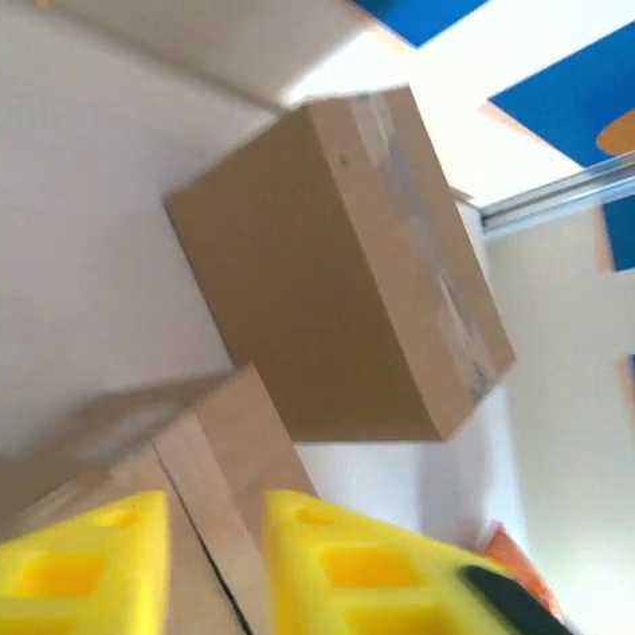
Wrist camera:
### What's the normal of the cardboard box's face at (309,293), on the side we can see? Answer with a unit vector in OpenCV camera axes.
(-0.57, 0.36, -0.74)

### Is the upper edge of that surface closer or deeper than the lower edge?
closer

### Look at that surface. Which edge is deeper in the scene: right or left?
left

